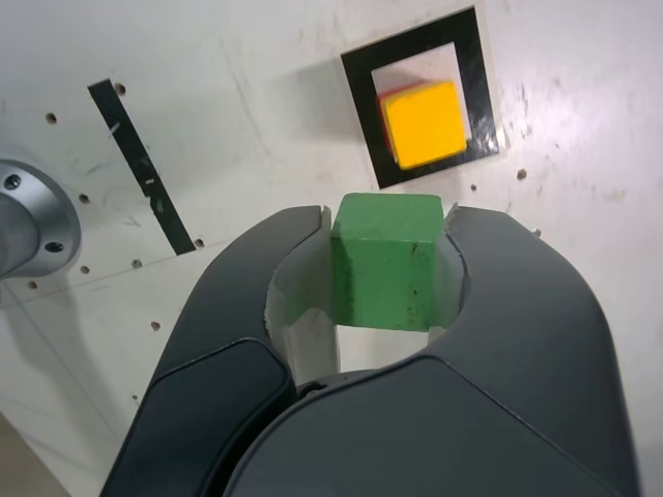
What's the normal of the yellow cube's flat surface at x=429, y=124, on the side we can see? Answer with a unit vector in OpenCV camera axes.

(-0.09, 0.35, -0.93)

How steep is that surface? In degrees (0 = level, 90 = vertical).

4 deg

